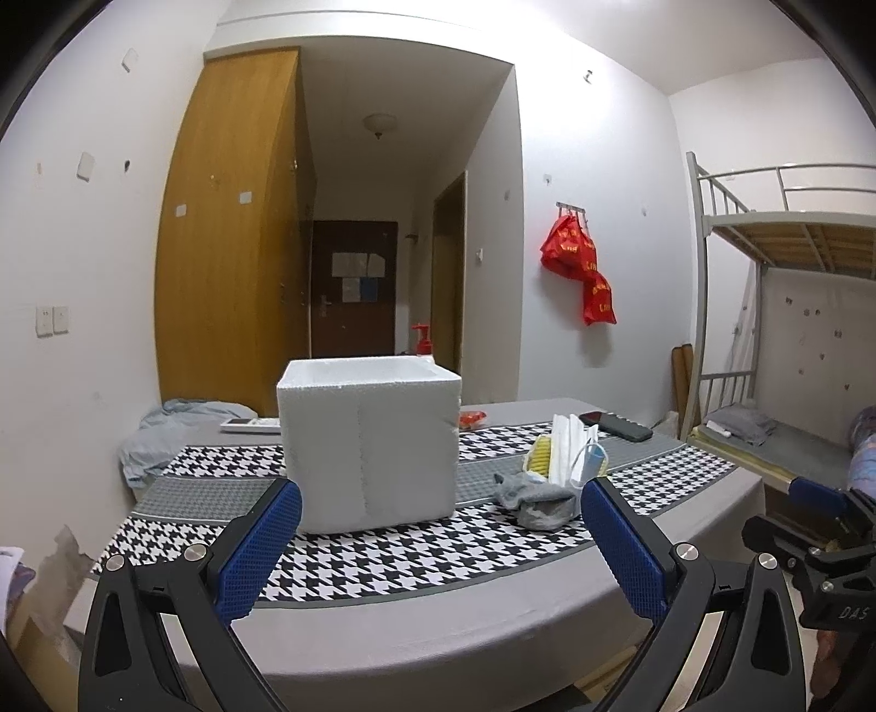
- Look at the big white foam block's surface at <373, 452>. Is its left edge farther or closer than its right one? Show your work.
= Normal (right, down, forward): (0.36, 0.13, -0.92)
Result: closer
